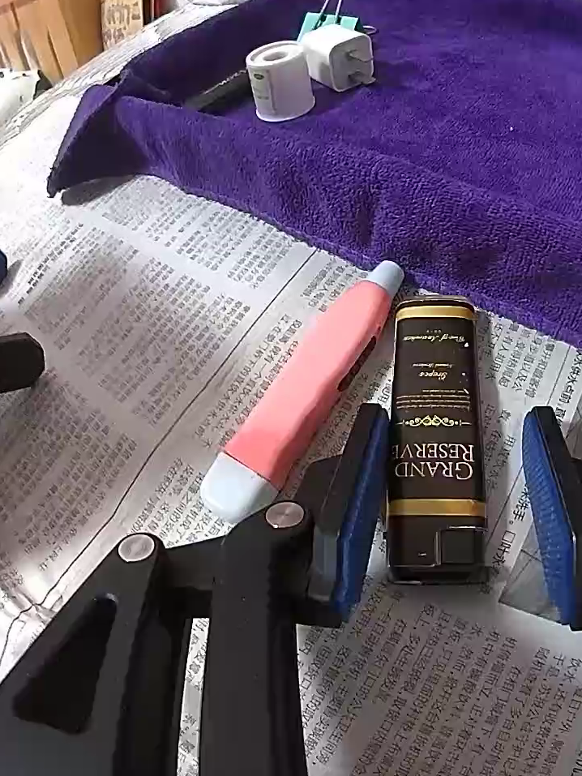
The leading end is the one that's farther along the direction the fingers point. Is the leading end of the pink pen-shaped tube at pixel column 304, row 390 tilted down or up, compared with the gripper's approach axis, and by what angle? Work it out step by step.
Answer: Ends: upper column 393, row 262; lower column 220, row 519
Axis, lower to upper (right, down, forward): x=0.55, y=-0.78, z=0.28
Fingers: x=0.30, y=-0.43, z=0.85
Result: 36 degrees up.
